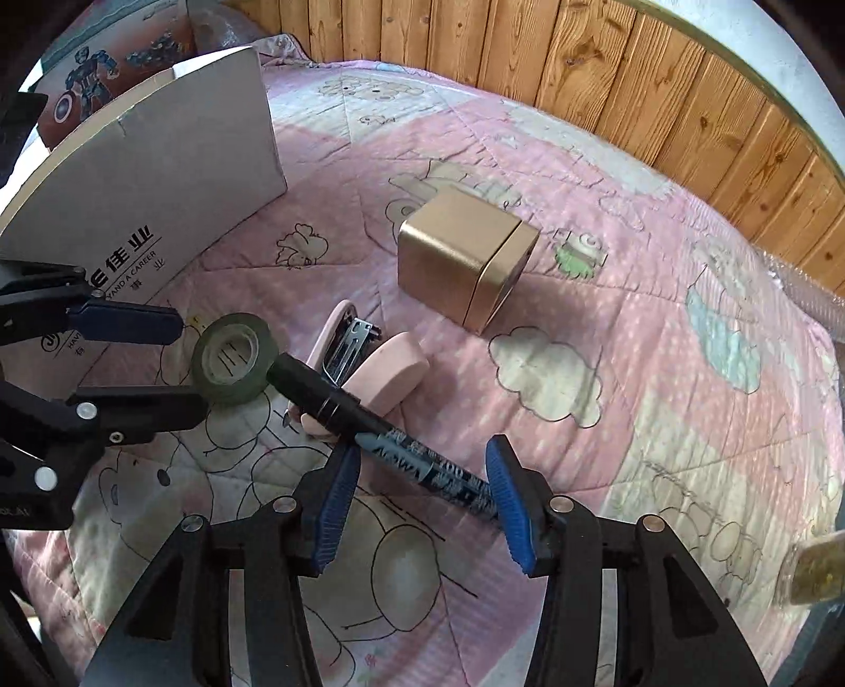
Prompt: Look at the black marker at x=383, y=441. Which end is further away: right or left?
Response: Right.

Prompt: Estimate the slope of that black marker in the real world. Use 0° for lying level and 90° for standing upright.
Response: 19°.

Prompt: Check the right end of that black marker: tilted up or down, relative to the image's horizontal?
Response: Down.

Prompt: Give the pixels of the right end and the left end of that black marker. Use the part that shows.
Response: x=501, y=508 and x=271, y=365

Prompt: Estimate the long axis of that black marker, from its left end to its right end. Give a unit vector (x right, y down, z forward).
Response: (0.82, 0.57, 0.11)

